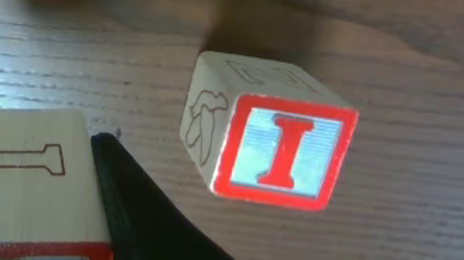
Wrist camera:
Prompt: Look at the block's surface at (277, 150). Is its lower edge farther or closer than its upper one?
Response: farther

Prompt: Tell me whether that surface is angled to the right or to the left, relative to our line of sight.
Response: to the right

